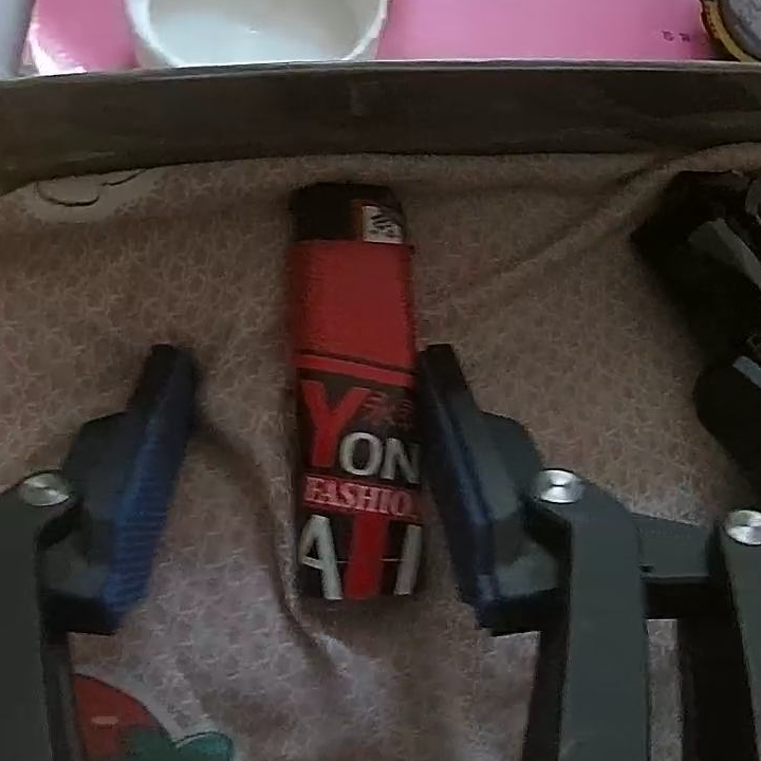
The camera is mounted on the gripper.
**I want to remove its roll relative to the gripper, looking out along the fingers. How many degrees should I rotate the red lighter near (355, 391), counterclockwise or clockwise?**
Turn it clockwise by 1 degree.

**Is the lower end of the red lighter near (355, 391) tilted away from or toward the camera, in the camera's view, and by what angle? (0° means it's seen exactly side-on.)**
Toward the camera by 6 degrees.

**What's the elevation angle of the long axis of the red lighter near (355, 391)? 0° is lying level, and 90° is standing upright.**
0 degrees.

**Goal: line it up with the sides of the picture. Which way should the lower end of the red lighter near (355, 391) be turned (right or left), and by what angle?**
Turn it left by 2 degrees.

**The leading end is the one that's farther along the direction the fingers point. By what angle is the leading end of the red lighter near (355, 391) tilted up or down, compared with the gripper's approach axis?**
Up by 52 degrees.

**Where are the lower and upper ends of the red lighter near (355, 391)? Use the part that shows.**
(360, 598) and (348, 183)

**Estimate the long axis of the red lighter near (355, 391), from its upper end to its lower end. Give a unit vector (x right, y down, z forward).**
[0.04, 0.99, -0.11]

